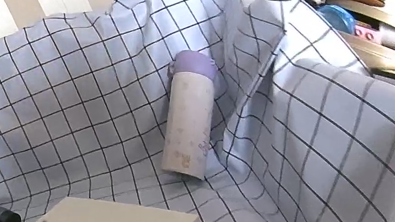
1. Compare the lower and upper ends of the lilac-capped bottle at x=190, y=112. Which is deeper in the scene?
the upper end
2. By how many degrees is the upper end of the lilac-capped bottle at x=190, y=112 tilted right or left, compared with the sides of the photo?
4° right
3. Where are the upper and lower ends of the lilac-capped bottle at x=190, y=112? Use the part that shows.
x=193, y=50 and x=184, y=175
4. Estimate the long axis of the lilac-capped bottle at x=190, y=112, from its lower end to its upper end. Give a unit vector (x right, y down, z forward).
[0.12, -0.94, 0.33]
